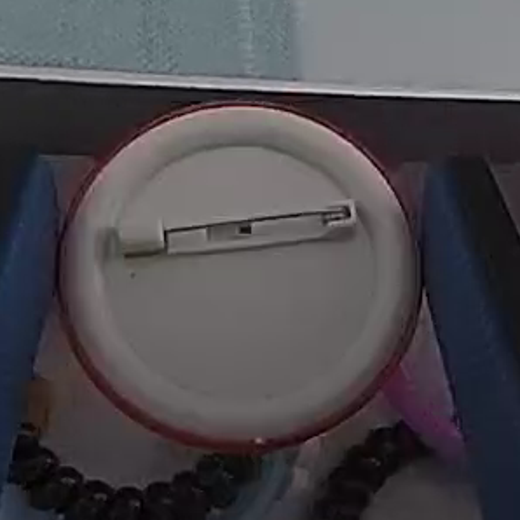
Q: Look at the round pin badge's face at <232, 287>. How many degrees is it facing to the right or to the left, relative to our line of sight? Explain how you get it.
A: Normal (right, down, forward): [0.04, -0.22, -0.98]
Result: 1° to the right
